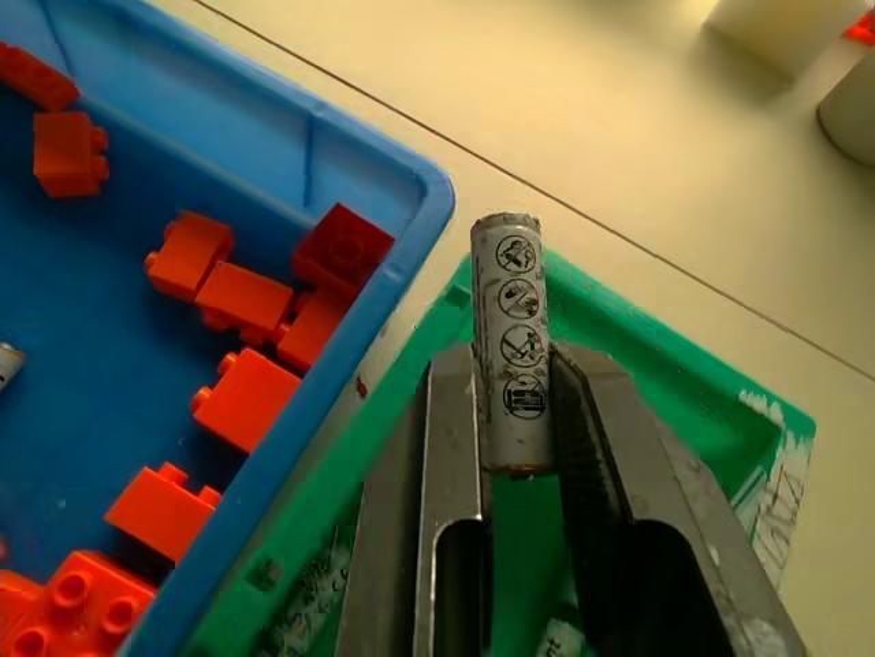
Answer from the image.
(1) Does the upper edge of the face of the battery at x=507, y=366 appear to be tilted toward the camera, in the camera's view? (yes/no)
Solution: No
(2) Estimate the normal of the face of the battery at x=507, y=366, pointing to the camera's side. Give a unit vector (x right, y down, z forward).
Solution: x=-0.13, y=-0.45, z=-0.88
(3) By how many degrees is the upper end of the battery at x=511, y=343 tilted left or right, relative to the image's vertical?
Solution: 1 deg left
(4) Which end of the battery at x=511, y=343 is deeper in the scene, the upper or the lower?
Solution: Upper
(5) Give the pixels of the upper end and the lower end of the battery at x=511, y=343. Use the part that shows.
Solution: x=507, y=213 and x=514, y=475
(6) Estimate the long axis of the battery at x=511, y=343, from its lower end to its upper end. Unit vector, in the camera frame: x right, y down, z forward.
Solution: x=0.04, y=-0.89, z=0.46
